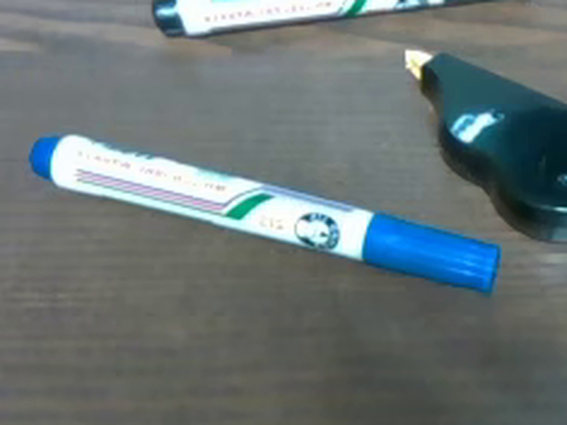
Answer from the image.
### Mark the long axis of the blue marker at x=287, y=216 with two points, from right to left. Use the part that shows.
x=497, y=269 and x=31, y=152

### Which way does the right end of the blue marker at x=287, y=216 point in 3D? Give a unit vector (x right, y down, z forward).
x=0.91, y=0.23, z=-0.35

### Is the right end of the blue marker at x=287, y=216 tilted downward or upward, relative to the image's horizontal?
down

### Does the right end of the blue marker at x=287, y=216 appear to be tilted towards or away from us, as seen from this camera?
towards

